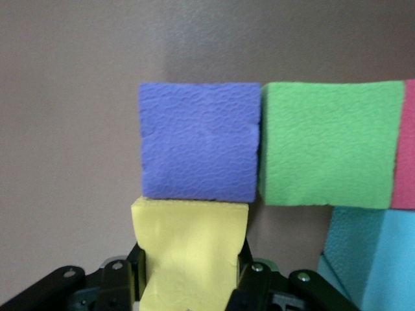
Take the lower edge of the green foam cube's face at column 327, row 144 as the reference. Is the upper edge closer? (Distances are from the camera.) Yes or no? Yes
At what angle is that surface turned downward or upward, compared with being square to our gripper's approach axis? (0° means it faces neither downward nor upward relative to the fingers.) Down by 7°
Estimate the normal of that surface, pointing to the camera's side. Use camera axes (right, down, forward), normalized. x=-0.07, y=0.19, z=-0.98
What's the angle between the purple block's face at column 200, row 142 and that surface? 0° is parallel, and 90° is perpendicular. 4°
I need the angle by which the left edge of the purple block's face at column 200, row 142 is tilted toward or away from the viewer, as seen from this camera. Away by 9°
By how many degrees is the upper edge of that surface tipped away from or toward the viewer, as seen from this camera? Toward by 5°
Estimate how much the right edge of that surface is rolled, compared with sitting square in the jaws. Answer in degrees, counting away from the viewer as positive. -7
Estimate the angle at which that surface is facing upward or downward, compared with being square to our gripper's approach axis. Down by 3°
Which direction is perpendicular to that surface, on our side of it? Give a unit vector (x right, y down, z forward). x=-0.12, y=0.14, z=-0.98
